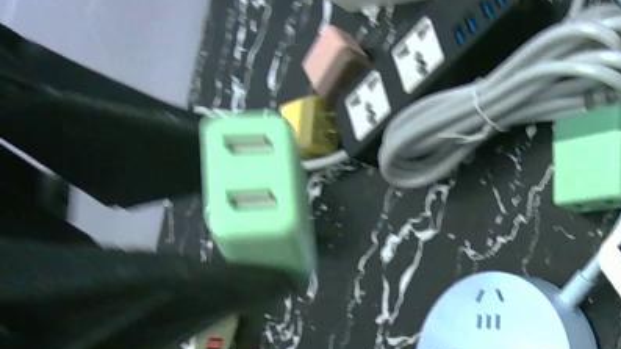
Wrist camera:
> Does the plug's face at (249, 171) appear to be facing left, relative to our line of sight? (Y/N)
Y
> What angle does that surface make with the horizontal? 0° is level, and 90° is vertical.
48°.
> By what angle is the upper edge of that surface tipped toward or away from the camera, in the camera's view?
30° away from the camera.
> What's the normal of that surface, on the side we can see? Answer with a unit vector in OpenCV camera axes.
x=-0.10, y=-0.50, z=-0.86
